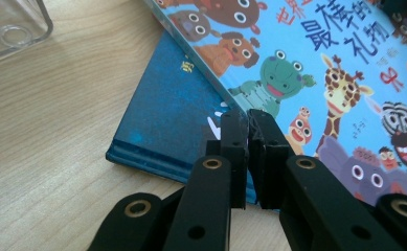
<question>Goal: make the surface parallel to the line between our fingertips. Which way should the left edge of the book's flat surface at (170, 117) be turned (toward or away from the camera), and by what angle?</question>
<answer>turn it 17 degrees away from the camera</answer>
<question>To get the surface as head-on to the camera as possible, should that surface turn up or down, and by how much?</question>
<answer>turn it 21 degrees down</answer>
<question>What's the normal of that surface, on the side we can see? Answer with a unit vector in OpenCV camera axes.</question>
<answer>(0.22, -0.32, -0.92)</answer>
